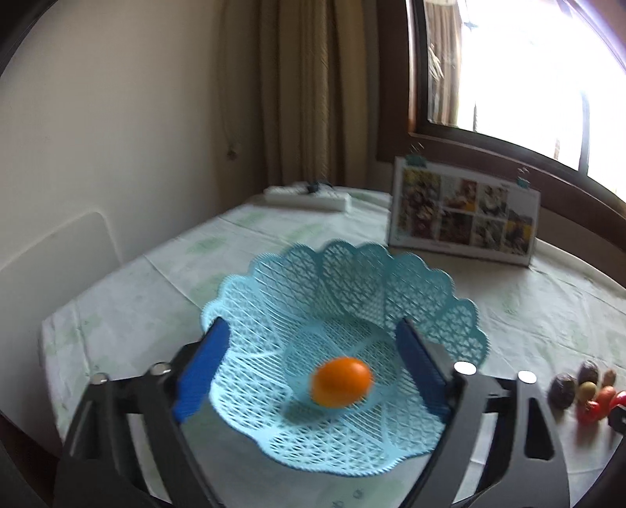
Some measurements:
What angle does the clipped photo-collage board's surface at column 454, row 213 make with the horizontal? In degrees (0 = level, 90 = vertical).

72°.

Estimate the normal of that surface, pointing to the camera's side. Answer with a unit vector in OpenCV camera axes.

[-0.24, 0.21, -0.95]

